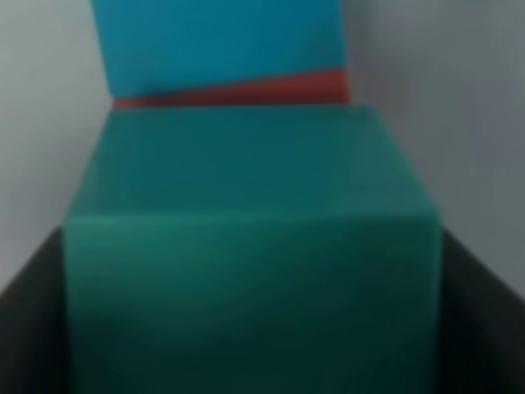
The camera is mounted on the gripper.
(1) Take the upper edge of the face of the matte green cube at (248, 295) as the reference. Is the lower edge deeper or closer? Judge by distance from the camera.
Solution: Deeper.
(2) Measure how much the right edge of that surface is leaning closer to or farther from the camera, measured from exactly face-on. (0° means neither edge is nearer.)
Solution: Farther by 3 degrees.
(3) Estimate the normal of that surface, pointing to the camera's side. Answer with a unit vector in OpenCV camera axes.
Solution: (0.06, 0.32, -0.95)
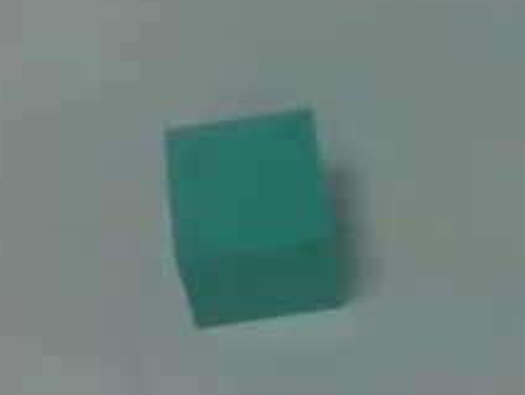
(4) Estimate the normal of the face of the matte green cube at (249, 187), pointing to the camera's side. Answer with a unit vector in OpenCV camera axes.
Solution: (-0.09, -0.55, -0.83)
